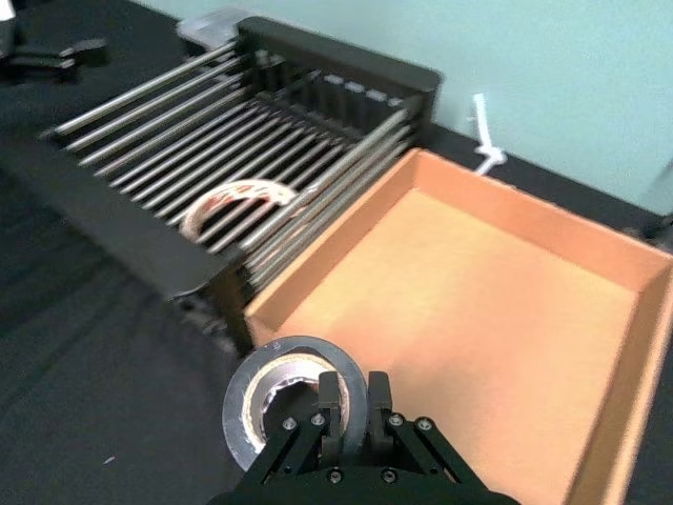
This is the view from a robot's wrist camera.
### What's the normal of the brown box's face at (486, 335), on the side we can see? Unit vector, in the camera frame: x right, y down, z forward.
x=-0.02, y=-0.64, z=-0.77

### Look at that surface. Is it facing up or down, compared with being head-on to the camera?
Up.

